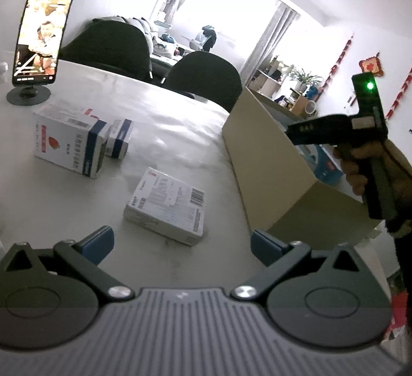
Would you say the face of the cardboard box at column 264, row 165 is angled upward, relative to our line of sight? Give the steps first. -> Normal (right, down, forward): (-0.90, -0.24, -0.37)
Result: yes
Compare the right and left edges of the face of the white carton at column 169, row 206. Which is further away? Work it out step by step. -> Normal (right, down, forward): (0.45, -0.67, -0.60)
Result: the right edge
